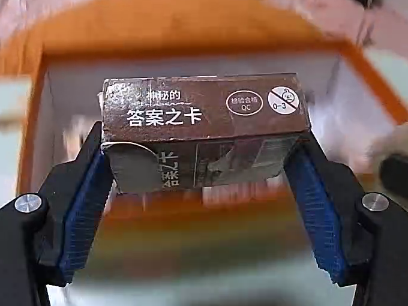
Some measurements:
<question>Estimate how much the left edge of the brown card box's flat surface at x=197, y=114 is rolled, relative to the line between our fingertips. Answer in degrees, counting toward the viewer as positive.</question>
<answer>1</answer>
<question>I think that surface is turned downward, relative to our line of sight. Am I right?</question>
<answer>No.</answer>
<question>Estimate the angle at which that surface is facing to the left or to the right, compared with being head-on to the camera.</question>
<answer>2° right.</answer>
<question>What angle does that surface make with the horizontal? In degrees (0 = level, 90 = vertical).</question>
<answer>18°.</answer>
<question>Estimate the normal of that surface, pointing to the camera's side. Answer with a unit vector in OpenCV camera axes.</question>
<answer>x=0.05, y=-0.35, z=-0.93</answer>
